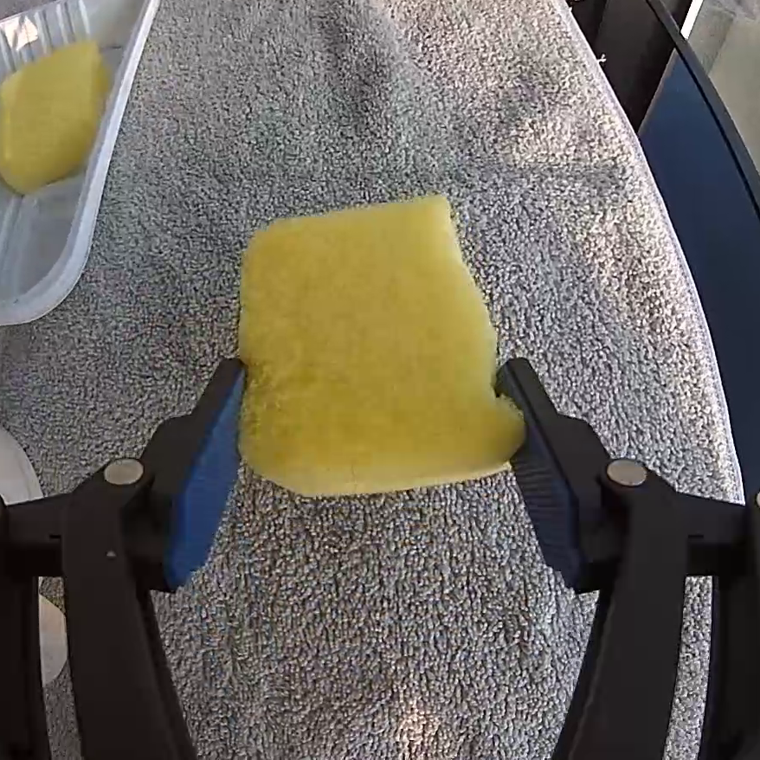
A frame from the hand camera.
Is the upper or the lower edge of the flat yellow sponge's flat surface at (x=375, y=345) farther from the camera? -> the upper edge
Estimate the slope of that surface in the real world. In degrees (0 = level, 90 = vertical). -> 8°
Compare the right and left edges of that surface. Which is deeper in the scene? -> the left edge
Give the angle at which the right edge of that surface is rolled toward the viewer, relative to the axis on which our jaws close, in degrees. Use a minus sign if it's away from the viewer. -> 9
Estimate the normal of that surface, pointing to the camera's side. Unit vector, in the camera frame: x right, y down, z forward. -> x=-0.14, y=-0.35, z=-0.92
